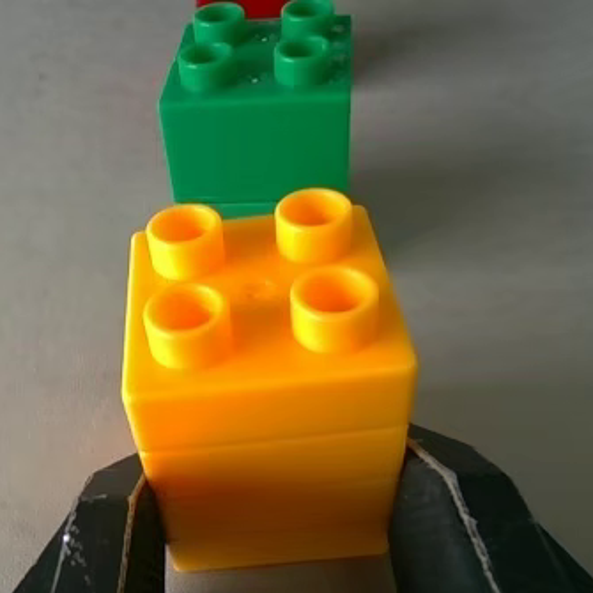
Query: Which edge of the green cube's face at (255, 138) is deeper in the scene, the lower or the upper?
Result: the lower edge
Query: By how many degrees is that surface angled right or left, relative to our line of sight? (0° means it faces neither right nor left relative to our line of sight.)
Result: left by 4 degrees
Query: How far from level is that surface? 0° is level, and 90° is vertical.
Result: 89 degrees
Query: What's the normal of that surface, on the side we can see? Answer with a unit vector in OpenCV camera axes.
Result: x=-0.03, y=0.67, z=-0.74
